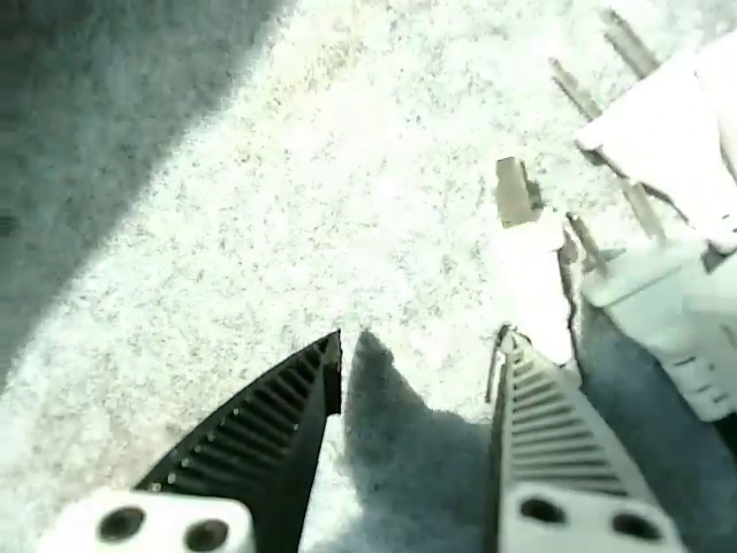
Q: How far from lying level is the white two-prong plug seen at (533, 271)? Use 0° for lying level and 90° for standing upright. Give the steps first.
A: Ends: upper (507, 157); lower (560, 388)
Axis, lower to upper (right, down, forward): x=-0.26, y=-0.96, z=-0.13
Up: x=-0.22, y=0.17, z=-0.96
Result: 1 degree.
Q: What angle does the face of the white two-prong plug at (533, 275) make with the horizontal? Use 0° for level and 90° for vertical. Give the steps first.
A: Normal (right, down, forward): x=-0.28, y=0.21, z=-0.94
Up: x=-0.22, y=0.17, z=-0.96
Result: 4 degrees.
